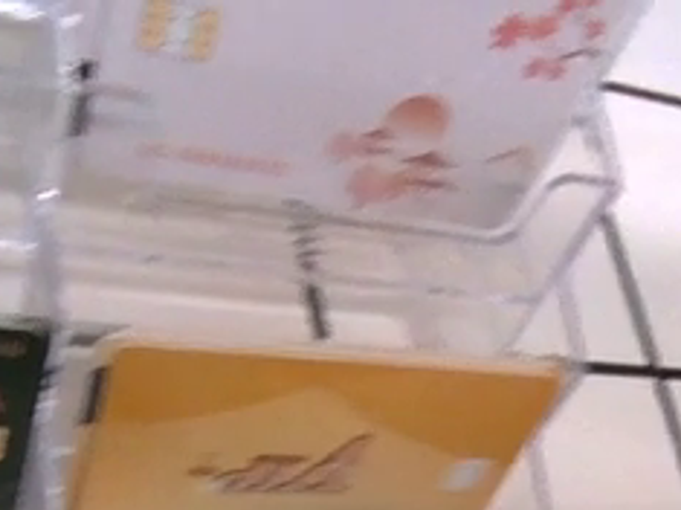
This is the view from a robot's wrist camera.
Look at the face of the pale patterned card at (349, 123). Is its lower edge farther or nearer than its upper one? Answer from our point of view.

farther

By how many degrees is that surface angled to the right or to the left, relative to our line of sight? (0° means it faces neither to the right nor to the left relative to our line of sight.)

20 degrees right

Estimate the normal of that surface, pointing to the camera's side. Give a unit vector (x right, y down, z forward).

(0.27, 0.65, -0.71)

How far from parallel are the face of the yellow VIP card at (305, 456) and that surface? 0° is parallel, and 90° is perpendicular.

3 degrees

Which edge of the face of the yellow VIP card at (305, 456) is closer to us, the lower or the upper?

upper

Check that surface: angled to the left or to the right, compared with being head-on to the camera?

right

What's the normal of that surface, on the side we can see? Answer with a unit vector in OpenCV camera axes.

(0.30, 0.61, -0.74)

